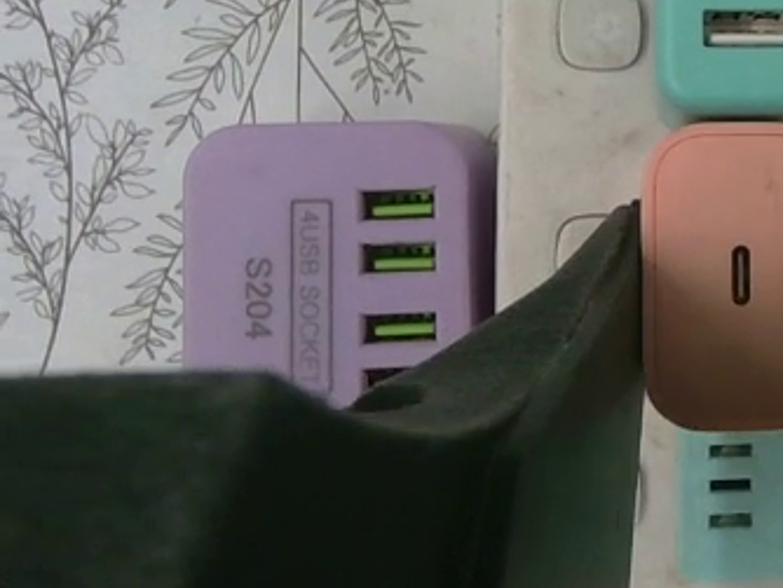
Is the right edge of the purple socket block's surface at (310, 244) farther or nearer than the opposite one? Nearer
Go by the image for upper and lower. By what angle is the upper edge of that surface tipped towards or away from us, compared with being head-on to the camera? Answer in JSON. {"direction": "towards", "degrees": 4}
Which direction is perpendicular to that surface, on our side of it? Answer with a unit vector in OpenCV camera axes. [-0.25, 0.12, -0.96]
